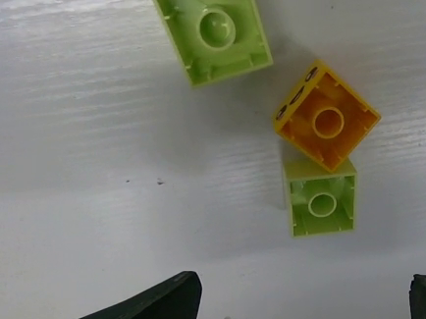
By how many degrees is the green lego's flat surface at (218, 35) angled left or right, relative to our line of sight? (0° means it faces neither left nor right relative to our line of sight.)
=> Left by 2 degrees
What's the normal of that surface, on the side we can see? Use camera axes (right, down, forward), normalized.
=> (-0.05, 0.41, -0.91)
